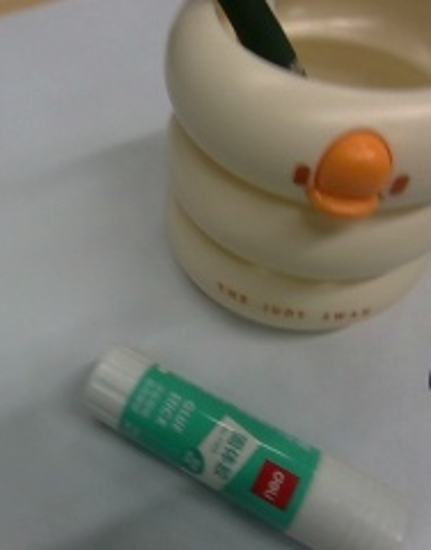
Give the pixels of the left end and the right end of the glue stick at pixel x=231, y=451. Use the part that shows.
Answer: x=89, y=372 and x=403, y=546
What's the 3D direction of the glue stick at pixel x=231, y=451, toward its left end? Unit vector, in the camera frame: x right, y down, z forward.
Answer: (-0.90, -0.41, 0.17)
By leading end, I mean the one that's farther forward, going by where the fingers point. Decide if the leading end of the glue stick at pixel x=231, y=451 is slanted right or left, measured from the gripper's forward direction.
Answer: left
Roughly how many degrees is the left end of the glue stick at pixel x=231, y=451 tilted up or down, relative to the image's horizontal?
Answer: 29° up
